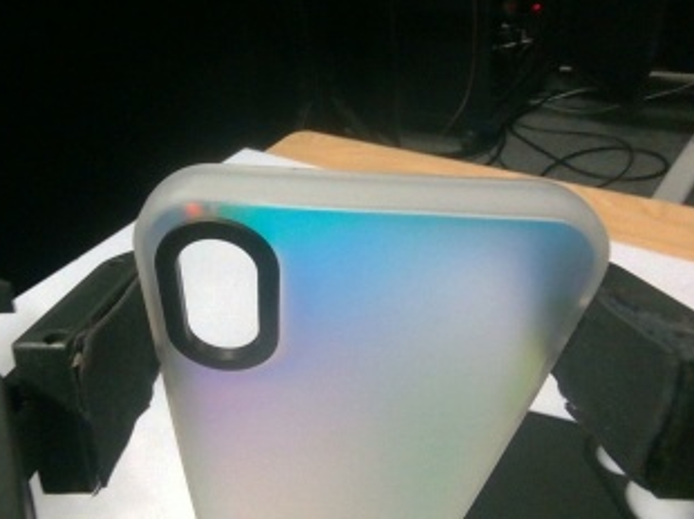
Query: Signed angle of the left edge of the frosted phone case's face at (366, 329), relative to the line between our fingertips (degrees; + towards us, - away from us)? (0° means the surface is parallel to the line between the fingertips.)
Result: -1
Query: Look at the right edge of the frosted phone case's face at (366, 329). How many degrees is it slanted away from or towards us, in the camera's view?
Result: 7 degrees away from us
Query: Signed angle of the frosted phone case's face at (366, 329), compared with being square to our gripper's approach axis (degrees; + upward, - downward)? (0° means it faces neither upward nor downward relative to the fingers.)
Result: -15
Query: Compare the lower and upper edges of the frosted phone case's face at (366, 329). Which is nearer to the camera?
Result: the upper edge
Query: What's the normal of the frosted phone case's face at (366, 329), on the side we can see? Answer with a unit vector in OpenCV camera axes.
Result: x=0.06, y=0.56, z=-0.83
